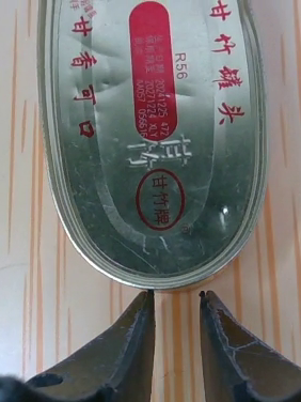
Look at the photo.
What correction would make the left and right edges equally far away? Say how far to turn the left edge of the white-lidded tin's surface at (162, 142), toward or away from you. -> 0°
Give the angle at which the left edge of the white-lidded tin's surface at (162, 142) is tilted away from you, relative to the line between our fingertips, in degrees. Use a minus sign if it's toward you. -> -3
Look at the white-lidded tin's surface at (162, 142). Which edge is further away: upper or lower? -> Upper
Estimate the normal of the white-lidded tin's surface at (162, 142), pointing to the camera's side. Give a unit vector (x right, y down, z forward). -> x=-0.02, y=-0.13, z=-0.99
